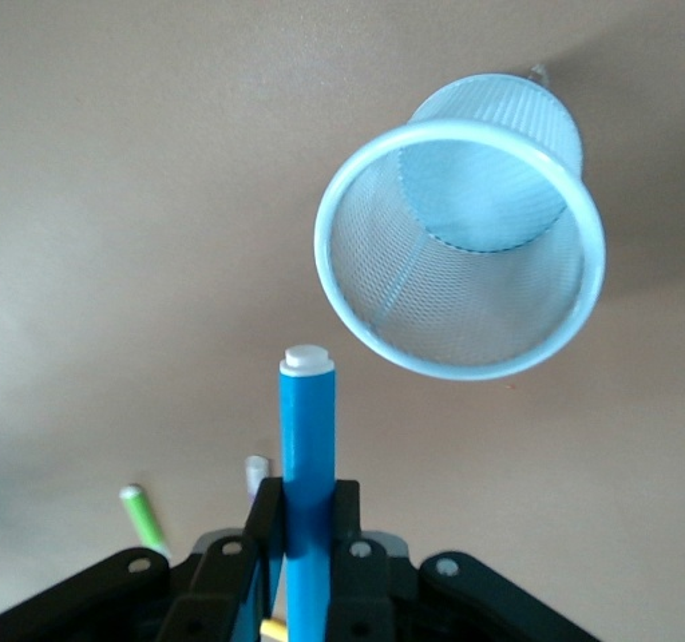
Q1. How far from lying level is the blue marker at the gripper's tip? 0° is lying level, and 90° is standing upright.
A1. 23°

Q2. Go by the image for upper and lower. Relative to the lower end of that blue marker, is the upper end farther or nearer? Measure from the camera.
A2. nearer

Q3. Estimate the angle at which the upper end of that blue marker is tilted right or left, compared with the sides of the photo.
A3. left by 1°

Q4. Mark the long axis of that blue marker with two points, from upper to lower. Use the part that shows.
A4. (305, 345) and (309, 641)

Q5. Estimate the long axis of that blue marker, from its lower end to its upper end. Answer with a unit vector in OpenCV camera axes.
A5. x=0.00, y=-0.98, z=-0.19

